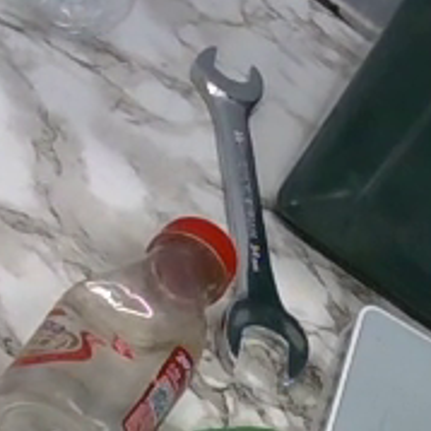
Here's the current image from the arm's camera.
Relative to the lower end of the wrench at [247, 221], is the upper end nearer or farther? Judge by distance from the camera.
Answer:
farther
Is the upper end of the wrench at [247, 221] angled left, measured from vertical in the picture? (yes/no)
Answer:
yes
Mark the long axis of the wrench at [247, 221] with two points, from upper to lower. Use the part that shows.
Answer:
[221, 45] and [270, 387]
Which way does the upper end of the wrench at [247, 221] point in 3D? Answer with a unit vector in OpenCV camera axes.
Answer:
x=-0.09, y=-0.75, z=0.65
